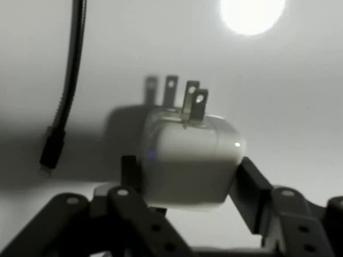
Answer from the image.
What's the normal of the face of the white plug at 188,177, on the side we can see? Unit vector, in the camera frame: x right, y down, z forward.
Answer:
[0.23, 0.42, -0.88]
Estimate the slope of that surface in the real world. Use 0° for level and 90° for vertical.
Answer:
7°
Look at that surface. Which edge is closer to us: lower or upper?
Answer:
the upper edge
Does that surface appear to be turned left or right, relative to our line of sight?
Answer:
right
